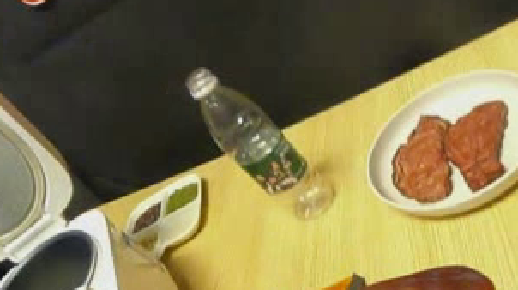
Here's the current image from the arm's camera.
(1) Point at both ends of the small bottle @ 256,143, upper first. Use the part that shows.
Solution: 190,74 and 325,209
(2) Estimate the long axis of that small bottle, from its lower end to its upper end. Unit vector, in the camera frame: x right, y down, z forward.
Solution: (-0.61, -0.70, -0.36)
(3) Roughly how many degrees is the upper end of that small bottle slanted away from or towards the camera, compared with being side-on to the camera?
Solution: towards by 22°
